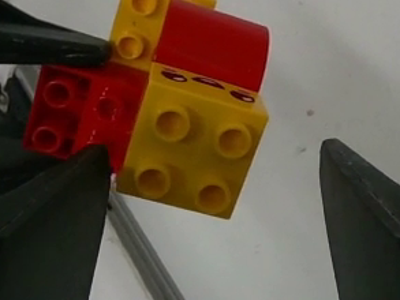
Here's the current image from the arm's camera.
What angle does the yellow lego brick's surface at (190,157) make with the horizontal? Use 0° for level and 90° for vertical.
50 degrees

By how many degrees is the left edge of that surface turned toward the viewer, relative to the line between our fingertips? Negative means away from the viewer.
5

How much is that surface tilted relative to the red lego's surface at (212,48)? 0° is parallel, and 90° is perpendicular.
25 degrees

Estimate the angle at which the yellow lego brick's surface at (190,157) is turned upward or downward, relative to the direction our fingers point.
41 degrees up

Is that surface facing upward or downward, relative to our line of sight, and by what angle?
17 degrees down

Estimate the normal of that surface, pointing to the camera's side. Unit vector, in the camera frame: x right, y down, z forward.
[0.02, 0.28, -0.96]

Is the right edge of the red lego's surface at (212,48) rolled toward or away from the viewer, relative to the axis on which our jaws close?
away

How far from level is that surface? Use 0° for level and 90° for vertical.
55 degrees

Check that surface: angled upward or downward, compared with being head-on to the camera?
up

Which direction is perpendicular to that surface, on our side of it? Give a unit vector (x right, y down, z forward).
[0.11, -0.15, -0.98]

